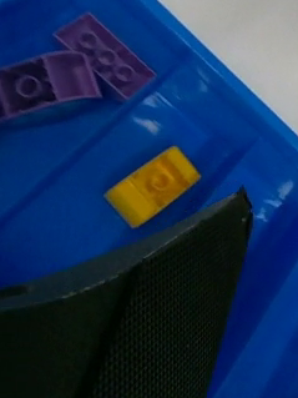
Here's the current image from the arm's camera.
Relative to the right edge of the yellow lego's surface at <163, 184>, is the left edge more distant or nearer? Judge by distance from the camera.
Nearer
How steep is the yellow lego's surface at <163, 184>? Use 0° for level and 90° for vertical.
2 deg
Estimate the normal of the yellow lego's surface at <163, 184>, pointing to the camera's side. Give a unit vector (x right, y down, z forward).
(0.24, -0.19, -0.95)
